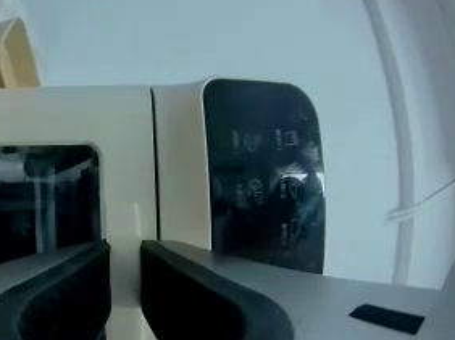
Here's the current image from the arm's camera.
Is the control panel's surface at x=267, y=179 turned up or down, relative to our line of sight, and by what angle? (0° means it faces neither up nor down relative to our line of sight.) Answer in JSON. {"direction": "down", "degrees": 3}
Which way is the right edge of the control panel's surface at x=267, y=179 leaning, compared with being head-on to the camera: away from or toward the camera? Away.
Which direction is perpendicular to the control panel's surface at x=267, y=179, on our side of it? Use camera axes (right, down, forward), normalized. x=0.49, y=0.02, z=-0.87
